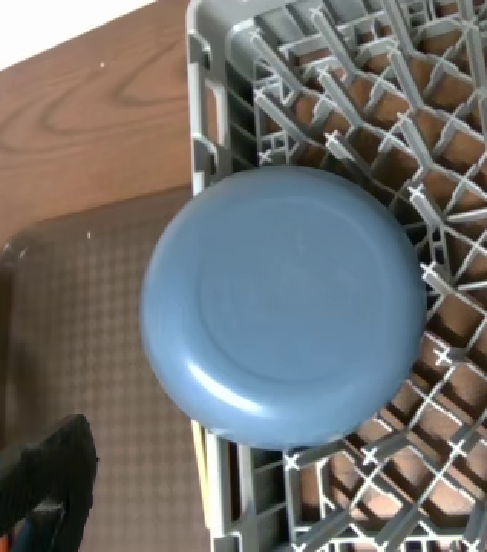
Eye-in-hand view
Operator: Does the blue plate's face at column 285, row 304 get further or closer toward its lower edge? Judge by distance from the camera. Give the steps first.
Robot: Normal (right, down, forward): (-0.10, -0.22, -0.97)
Result: closer
